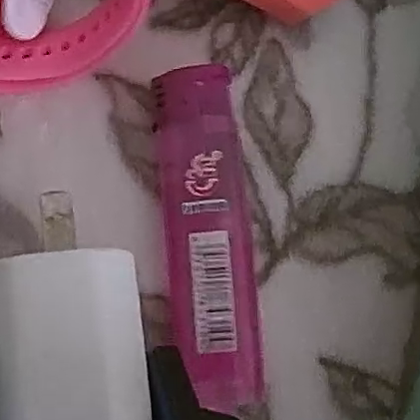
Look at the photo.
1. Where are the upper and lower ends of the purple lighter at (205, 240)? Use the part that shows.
(181, 66) and (222, 413)
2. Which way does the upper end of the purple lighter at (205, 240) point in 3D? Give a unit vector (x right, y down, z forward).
x=-0.12, y=-0.96, z=0.23
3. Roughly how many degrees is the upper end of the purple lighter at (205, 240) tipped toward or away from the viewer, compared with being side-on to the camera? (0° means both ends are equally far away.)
12° away
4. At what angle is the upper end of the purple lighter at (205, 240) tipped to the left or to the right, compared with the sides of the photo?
7° left
